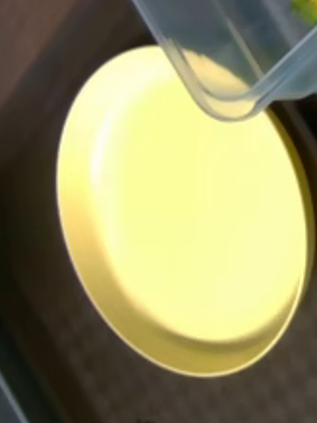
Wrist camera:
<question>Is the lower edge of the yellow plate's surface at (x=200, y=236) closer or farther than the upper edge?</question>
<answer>Farther</answer>
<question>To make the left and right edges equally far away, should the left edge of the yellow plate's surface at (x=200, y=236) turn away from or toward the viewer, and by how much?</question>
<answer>Turn it 45° toward the viewer</answer>
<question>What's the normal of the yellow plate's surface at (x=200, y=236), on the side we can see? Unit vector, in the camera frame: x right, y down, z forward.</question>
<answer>[-0.74, 0.16, -0.65]</answer>
